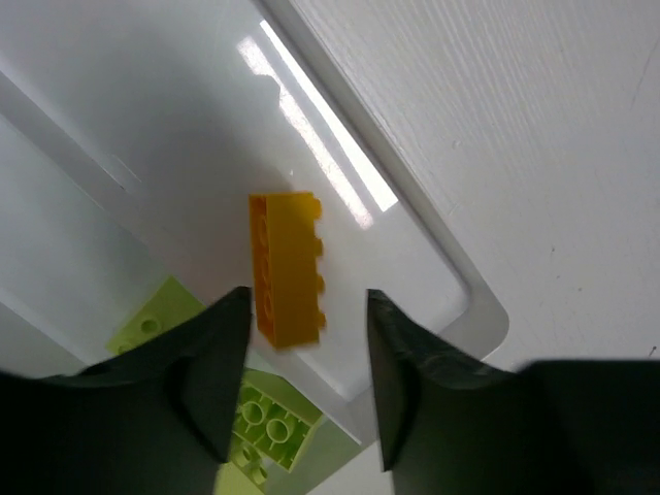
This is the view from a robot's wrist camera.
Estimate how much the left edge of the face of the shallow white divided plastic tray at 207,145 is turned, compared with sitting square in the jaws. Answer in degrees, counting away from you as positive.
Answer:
-11
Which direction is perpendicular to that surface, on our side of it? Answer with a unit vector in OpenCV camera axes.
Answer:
[0.20, 0.31, -0.93]
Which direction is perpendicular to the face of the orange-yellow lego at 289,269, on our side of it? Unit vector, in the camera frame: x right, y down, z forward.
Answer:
[0.35, -0.03, -0.94]
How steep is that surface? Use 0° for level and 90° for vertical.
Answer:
21°
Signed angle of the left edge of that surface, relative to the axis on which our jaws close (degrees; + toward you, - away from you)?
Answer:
20
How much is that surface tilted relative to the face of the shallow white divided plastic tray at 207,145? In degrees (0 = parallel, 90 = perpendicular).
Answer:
21°
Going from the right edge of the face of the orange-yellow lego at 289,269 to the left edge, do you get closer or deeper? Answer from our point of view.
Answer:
closer
